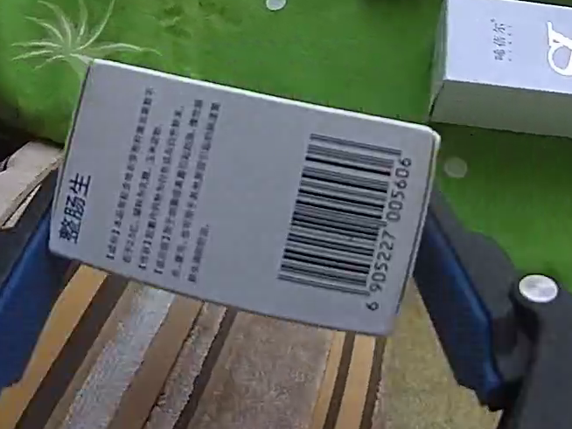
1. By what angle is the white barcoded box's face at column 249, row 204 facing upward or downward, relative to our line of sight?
2 degrees upward.
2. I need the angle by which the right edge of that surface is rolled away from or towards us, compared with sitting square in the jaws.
7 degrees towards us.
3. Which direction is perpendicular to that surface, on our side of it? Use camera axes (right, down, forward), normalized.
x=-0.04, y=-0.01, z=-1.00
